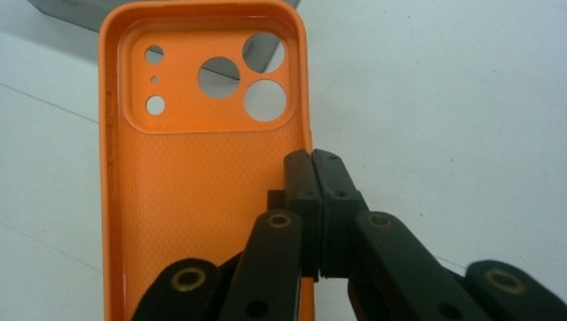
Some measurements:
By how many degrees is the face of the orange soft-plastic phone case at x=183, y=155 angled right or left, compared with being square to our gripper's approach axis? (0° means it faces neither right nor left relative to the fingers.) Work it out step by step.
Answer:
Normal (right, down, forward): [0.04, -0.01, -1.00]
Fingers: [-0.01, -0.31, 0.95]
Result: 2 degrees right
